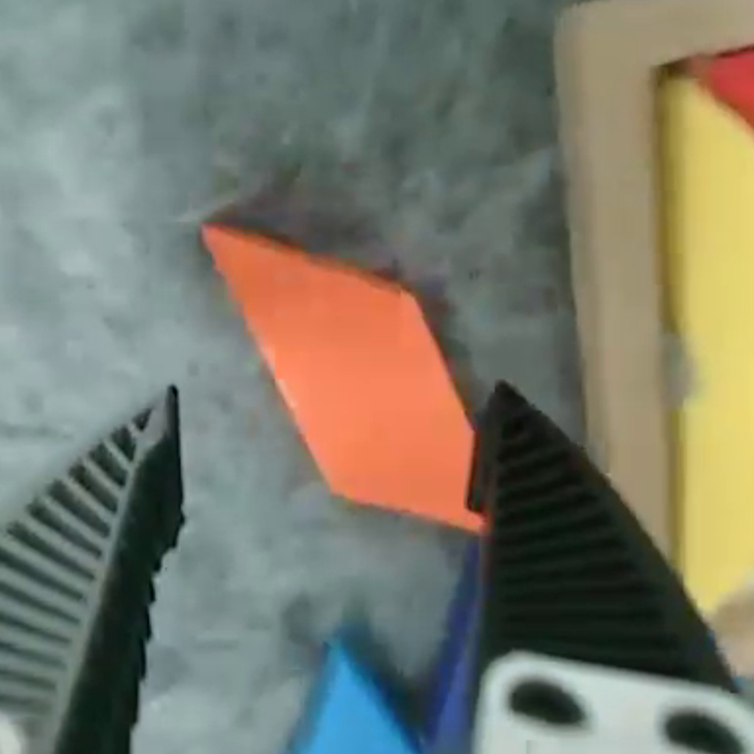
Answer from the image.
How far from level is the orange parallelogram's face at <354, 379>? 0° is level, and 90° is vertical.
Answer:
3 deg
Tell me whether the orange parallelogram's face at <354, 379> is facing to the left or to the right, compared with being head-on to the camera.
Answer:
to the right
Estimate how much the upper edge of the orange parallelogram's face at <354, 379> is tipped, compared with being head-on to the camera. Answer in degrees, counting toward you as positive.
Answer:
21
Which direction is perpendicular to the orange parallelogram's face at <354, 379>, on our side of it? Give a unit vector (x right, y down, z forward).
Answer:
(0.18, 0.35, -0.92)
